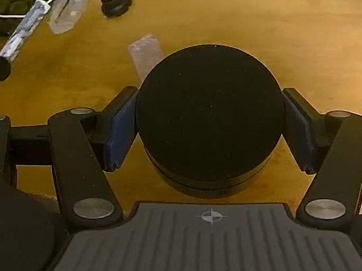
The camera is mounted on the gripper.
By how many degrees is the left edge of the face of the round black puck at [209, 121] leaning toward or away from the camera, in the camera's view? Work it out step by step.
Normal (right, down, forward): [-0.09, -0.38, -0.92]
Result: 2 degrees away from the camera
